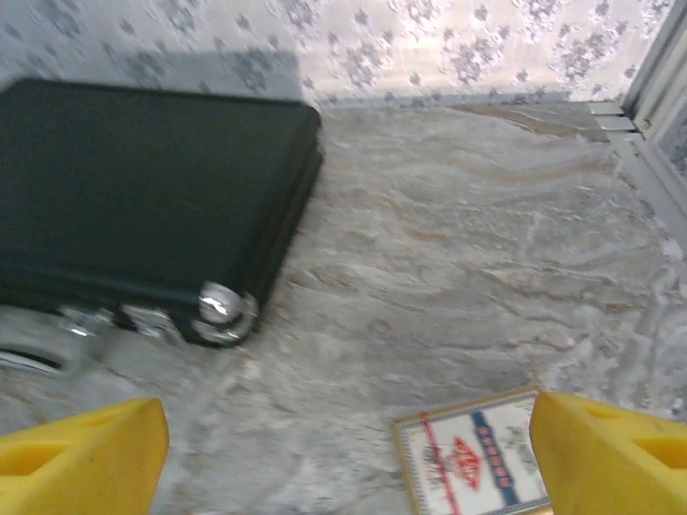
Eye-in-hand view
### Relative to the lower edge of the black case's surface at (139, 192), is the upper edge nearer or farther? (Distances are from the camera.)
farther

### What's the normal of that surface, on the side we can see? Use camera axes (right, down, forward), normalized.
(-0.03, -0.62, -0.79)

